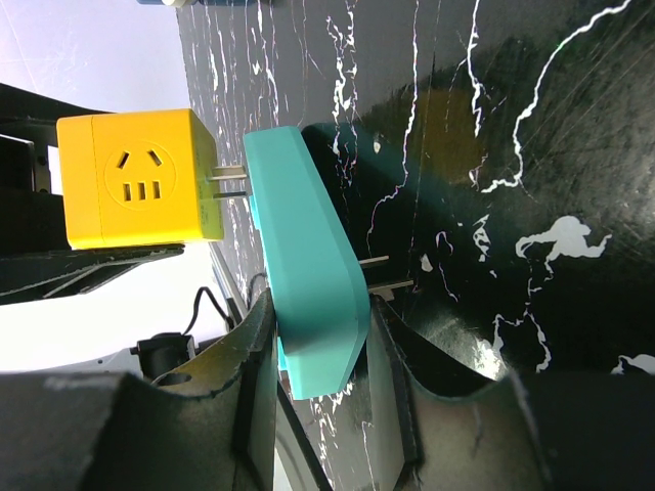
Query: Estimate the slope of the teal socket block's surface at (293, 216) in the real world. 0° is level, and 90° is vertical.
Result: 82 deg
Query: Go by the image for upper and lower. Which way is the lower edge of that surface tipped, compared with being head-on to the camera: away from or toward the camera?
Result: Toward the camera
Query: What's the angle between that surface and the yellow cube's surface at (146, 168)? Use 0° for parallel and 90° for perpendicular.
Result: 49 deg
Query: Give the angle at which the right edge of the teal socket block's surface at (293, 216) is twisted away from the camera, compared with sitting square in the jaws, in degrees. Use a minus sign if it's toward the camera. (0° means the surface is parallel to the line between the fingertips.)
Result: -2
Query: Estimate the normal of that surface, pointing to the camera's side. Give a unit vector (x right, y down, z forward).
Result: (-0.06, -0.75, -0.66)
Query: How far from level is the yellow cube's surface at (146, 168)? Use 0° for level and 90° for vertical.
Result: 73 deg
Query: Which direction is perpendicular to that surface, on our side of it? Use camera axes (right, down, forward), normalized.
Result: (0.07, 0.00, -1.00)
